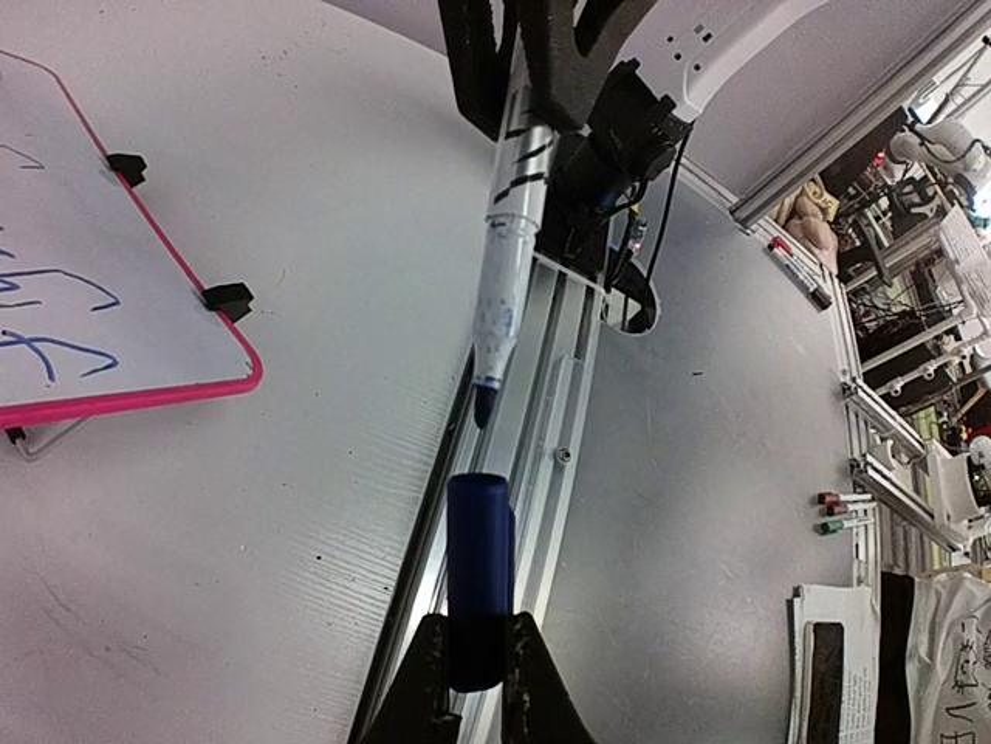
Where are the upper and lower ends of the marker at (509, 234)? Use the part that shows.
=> (534, 40) and (484, 427)
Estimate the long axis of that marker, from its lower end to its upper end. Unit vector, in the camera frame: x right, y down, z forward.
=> (0.13, -0.99, -0.03)
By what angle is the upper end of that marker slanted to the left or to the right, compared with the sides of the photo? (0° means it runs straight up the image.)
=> right by 7 degrees
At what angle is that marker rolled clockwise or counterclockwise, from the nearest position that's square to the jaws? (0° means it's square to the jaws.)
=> CW by 9 degrees
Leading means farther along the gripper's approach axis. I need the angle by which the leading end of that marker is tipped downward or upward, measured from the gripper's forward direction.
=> up by 65 degrees
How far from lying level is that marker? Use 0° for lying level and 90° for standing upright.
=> 28 degrees
